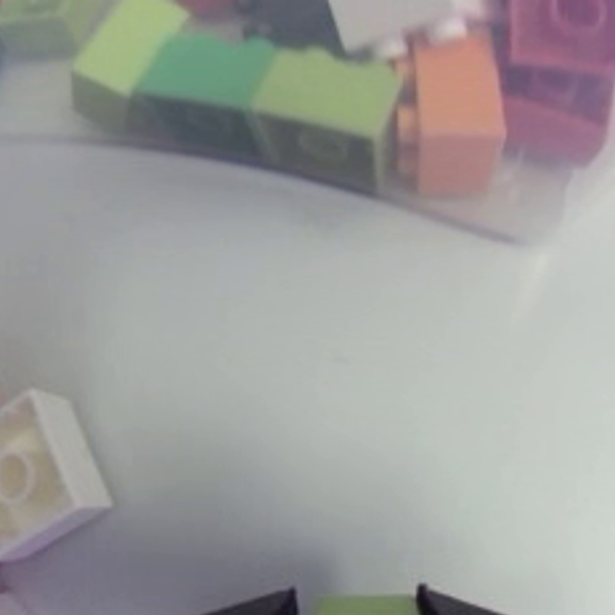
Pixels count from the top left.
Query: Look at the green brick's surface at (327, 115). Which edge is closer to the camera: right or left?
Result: right
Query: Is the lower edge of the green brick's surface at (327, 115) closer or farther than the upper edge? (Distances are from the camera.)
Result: farther
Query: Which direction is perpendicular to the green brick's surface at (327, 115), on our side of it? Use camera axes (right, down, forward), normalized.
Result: (-0.31, 0.94, -0.17)
